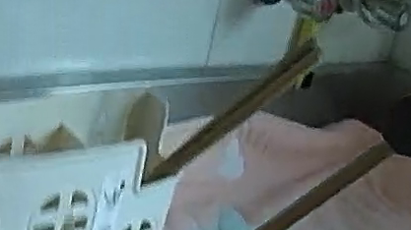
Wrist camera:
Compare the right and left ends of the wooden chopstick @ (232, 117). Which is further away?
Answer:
the left end
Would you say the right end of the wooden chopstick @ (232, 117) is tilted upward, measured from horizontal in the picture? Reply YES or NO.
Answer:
YES
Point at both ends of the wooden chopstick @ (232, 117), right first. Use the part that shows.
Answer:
(317, 48) and (145, 185)
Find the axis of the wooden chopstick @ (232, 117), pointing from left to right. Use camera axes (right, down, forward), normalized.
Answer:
[0.74, -0.60, -0.31]
